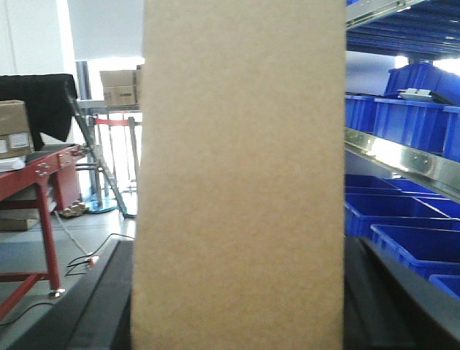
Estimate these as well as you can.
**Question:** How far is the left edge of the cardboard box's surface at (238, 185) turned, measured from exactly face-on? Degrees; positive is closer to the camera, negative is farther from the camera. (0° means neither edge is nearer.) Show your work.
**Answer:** Normal (right, down, forward): x=0.02, y=0.00, z=-1.00
Result: 3

